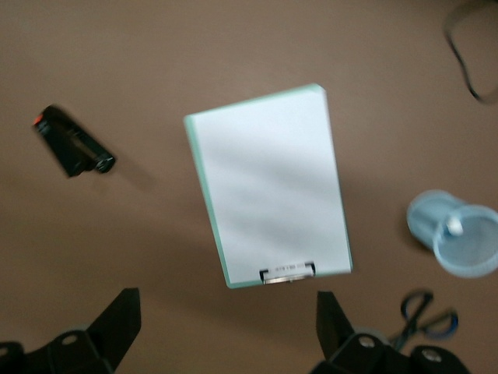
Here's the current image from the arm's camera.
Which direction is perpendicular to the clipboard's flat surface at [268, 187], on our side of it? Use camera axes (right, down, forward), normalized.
x=-0.12, y=0.19, z=-0.97
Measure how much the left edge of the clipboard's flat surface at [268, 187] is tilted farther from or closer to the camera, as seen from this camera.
4° farther
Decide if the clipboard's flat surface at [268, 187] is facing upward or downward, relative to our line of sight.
down
